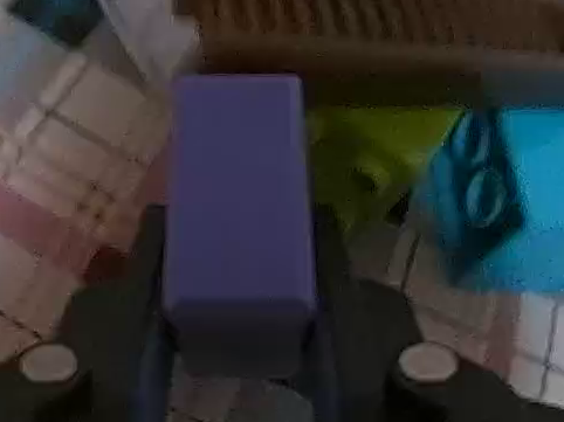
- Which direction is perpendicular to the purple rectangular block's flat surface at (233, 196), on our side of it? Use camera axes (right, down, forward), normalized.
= [0.07, -0.43, -0.90]
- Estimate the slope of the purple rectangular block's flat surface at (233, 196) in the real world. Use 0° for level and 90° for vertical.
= 16°
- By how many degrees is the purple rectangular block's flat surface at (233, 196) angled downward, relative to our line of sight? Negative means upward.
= -27
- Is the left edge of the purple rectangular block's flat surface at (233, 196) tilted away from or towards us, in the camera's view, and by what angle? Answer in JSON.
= {"direction": "towards", "degrees": 1}
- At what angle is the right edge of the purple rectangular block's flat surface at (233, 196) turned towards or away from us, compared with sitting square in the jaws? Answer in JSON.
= {"direction": "none", "degrees": 0}
